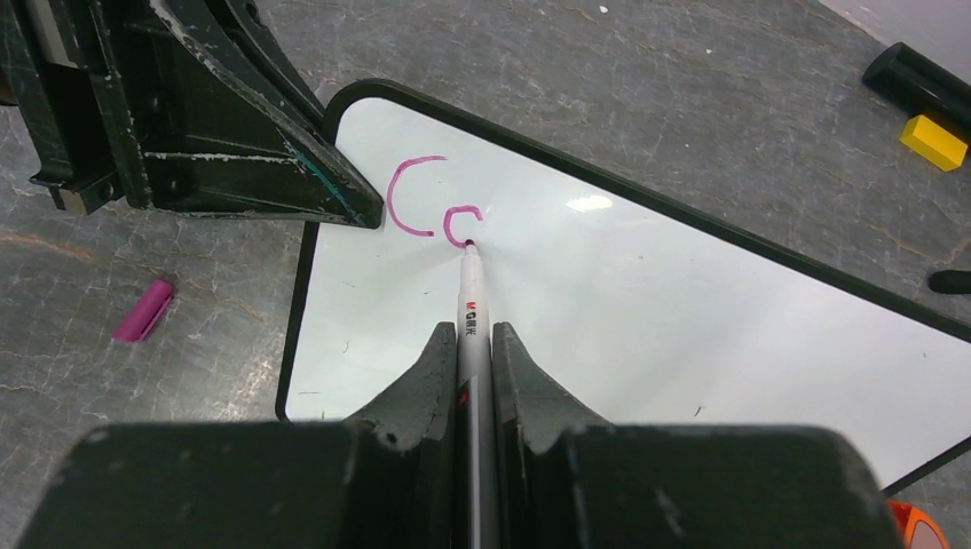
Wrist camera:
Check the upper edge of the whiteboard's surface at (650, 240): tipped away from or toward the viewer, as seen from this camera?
Toward the viewer
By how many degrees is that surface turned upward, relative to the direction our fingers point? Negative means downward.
17
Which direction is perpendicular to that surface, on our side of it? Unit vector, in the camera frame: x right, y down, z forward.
[-0.14, 0.55, -0.83]
